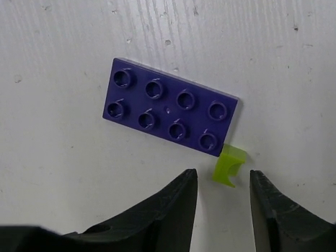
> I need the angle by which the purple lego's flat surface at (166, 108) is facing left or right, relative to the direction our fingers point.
3 deg left
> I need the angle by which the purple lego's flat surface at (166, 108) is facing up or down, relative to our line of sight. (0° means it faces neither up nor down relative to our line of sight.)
11 deg down
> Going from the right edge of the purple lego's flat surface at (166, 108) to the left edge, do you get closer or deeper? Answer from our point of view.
Deeper
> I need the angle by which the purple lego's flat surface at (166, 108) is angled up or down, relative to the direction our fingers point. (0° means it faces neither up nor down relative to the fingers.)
33 deg up
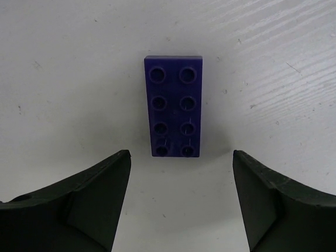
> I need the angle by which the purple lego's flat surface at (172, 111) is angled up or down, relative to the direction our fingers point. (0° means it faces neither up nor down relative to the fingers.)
23 deg up
